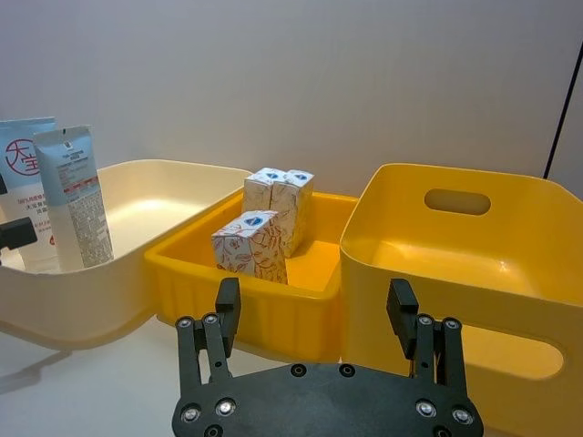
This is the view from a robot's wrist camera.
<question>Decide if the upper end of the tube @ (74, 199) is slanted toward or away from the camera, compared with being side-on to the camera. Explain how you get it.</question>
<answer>Ends: upper (61, 126); lower (86, 268)
Axis, lower to upper (right, down, forward): x=-0.01, y=-0.96, z=-0.27
Result: Toward the camera</answer>
